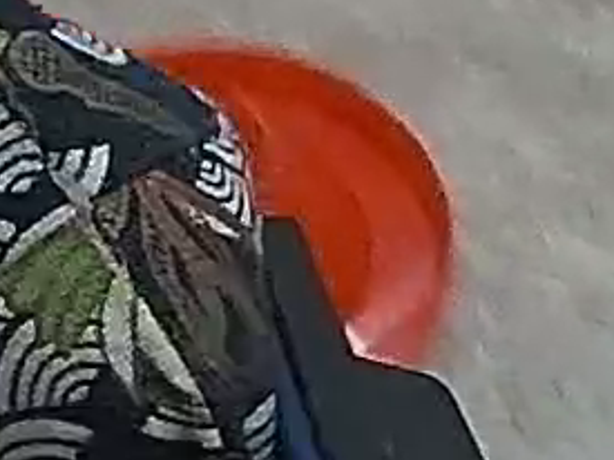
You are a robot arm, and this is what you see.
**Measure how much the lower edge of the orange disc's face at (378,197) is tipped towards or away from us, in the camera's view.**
towards us by 35°

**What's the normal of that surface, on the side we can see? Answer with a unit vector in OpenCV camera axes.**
x=-0.01, y=-0.55, z=-0.83

